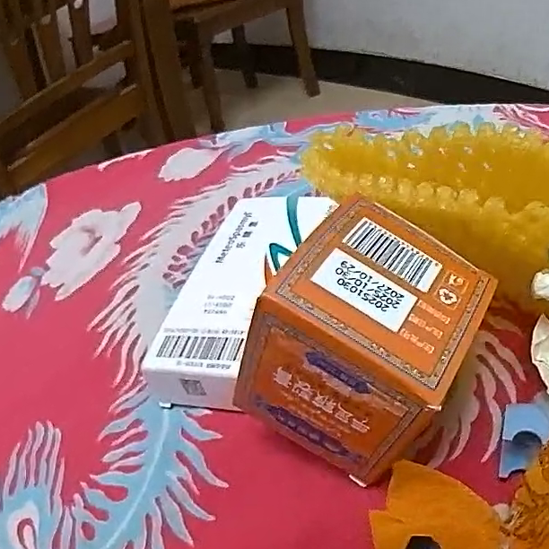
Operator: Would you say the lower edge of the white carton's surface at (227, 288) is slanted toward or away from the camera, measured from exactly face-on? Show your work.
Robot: Normal (right, down, forward): (-0.24, -0.75, -0.62)
Result: Toward.
